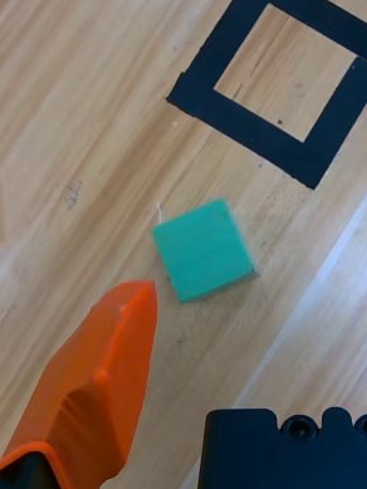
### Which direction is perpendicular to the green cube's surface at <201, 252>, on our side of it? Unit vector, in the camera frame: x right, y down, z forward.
x=-0.22, y=-0.13, z=-0.97

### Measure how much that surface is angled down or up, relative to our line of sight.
7° up

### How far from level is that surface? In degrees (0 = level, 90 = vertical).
1°

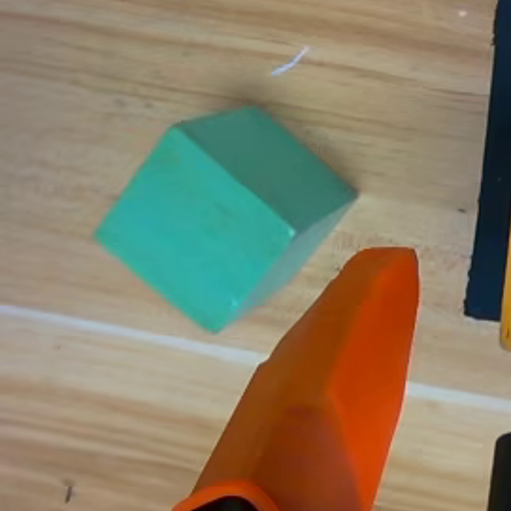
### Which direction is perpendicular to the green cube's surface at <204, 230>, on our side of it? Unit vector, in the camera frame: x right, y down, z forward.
x=-0.48, y=0.30, z=-0.83

